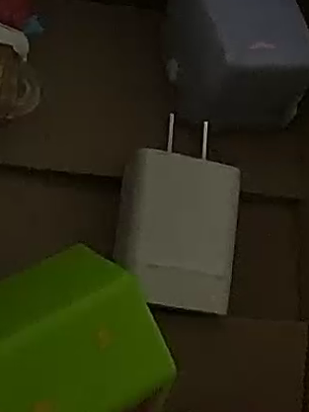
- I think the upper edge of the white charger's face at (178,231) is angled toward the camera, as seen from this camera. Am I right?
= No.
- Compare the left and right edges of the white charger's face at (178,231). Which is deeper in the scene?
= Right.
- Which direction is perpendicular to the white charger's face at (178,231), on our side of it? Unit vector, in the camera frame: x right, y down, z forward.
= x=0.32, y=-0.20, z=-0.92
